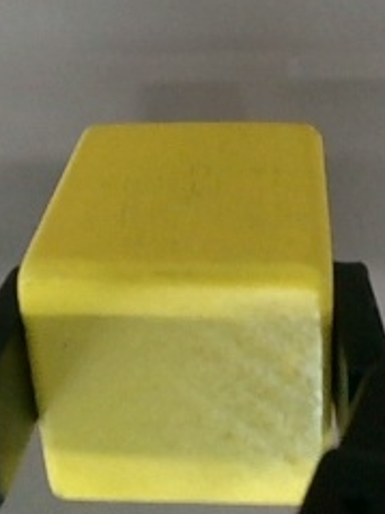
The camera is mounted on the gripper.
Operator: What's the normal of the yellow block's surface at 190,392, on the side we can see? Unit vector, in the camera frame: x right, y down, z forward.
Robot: x=-0.08, y=0.56, z=-0.82
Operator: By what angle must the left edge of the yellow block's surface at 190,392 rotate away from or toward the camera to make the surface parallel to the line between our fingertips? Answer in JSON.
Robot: {"turn": "toward", "degrees": 2}
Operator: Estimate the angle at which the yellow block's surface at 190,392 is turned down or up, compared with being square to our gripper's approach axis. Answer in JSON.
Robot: {"direction": "down", "degrees": 10}
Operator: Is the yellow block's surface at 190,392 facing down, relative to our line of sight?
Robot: yes
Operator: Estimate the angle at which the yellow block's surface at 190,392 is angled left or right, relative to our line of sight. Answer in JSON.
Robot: {"direction": "left", "degrees": 6}
